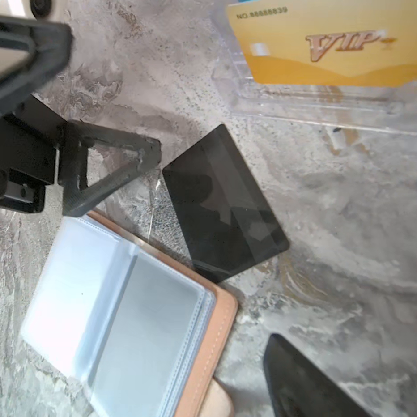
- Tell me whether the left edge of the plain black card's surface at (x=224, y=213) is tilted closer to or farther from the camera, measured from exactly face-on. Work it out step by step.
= Normal (right, down, forward): [-0.46, -0.26, -0.85]
Result: Farther
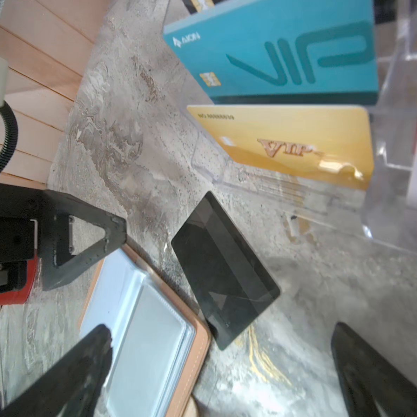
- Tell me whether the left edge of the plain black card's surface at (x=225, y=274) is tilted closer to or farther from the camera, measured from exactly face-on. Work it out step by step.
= Normal (right, down, forward): [-0.67, -0.21, -0.71]
Result: Farther
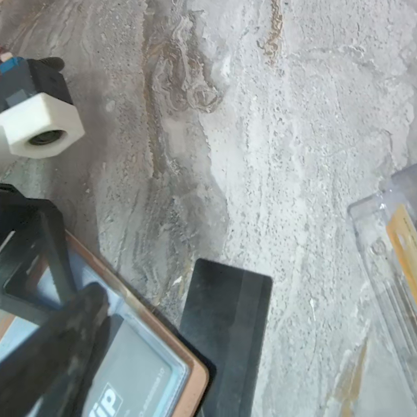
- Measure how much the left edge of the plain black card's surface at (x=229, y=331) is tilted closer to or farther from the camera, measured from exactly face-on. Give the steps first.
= Normal (right, down, forward): [-0.49, -0.18, -0.85]
Result: Farther by 26 degrees
